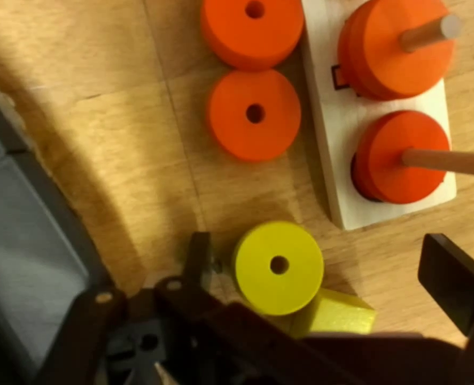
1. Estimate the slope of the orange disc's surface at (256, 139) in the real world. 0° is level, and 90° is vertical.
1°.
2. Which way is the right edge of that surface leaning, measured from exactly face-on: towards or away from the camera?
Away from the camera.
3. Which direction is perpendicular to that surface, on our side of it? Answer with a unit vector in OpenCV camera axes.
x=0.18, y=0.13, z=-0.97
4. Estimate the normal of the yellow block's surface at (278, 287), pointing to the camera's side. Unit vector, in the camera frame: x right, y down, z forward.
x=0.10, y=0.02, z=-0.99
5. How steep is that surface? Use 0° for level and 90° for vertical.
8°.
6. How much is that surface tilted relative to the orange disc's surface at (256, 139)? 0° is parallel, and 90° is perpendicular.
8°.
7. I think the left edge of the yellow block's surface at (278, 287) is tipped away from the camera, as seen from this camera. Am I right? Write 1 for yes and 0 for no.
0
